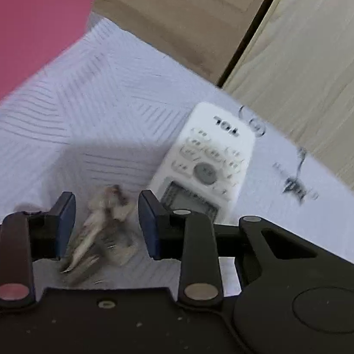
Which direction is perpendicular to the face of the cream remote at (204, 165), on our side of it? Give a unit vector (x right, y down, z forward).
x=0.40, y=-0.48, z=-0.78

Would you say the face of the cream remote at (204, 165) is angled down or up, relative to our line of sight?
up

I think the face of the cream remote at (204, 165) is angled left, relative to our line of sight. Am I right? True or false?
false

